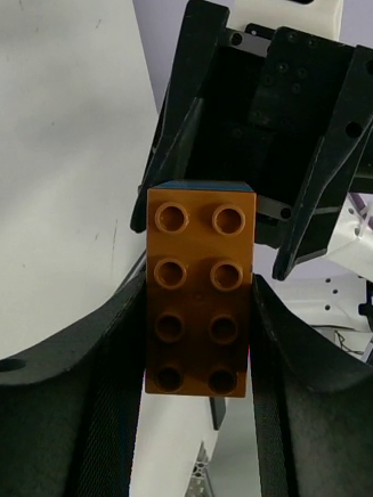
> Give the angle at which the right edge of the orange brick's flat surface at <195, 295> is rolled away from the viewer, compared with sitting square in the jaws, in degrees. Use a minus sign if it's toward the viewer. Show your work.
Normal (right, down, forward): x=-0.06, y=0.16, z=-0.98
Line between the fingertips: x=1.00, y=0.01, z=-0.07
Result: 1
